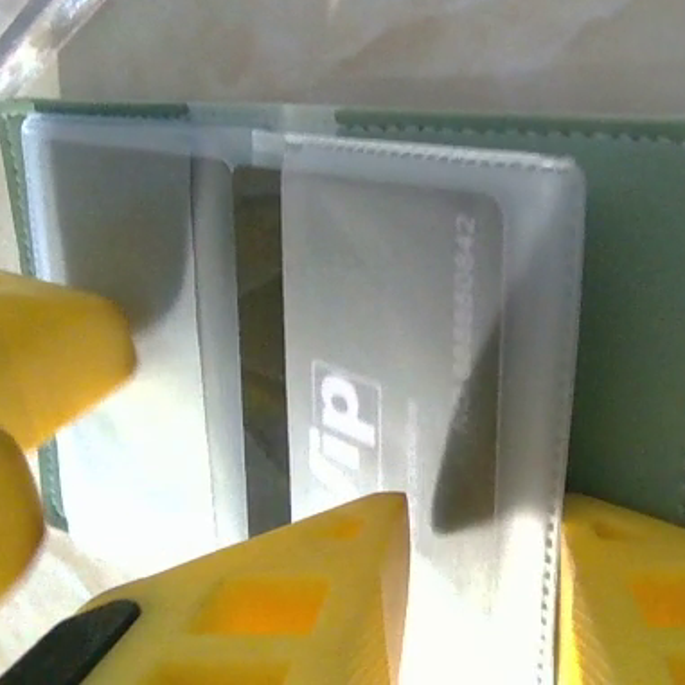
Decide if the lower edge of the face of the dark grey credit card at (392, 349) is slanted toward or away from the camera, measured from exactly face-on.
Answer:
away
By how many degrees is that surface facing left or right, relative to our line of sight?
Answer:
44° left
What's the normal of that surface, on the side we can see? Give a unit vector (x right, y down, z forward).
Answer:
x=-0.72, y=0.24, z=-0.65
